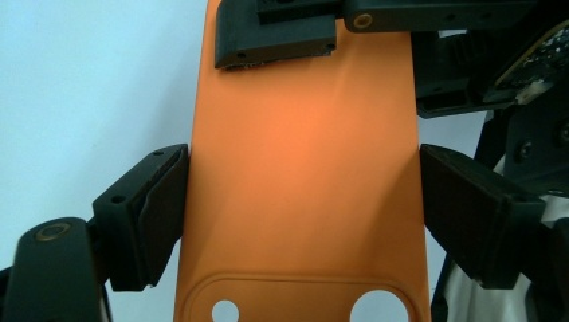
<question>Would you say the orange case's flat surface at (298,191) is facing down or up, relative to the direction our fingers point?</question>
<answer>up</answer>
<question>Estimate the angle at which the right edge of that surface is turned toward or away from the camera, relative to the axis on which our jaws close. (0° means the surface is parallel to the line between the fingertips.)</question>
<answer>1° toward the camera</answer>
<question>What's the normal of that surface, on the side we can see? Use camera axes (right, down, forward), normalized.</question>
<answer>(-0.01, -0.15, -0.99)</answer>
